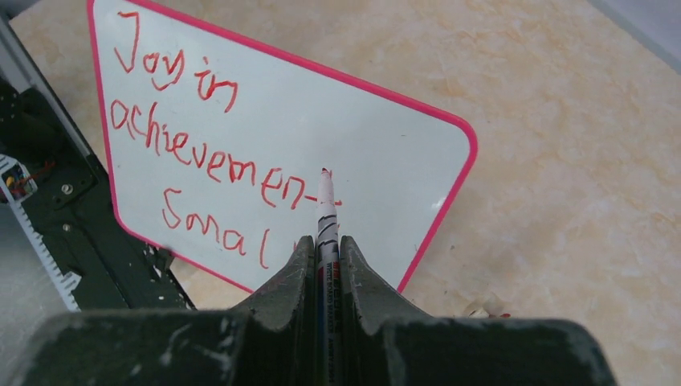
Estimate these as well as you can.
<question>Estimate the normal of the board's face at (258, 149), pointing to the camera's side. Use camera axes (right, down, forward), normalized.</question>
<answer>(-0.32, 0.47, -0.82)</answer>
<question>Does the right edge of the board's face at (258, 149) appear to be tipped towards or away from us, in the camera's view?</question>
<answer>towards us</answer>
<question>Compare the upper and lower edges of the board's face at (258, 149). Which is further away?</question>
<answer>the lower edge</answer>
